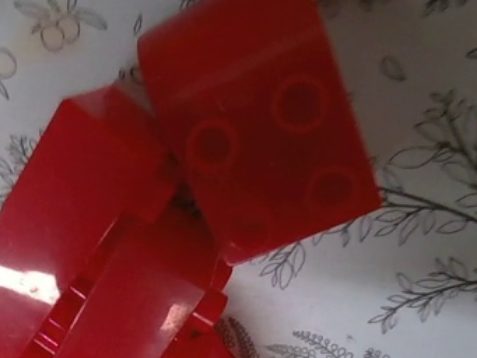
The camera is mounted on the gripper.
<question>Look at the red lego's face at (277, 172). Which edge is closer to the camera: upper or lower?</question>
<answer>Upper.</answer>
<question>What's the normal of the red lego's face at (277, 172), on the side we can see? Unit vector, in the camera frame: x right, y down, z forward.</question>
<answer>(0.05, 0.16, -0.99)</answer>
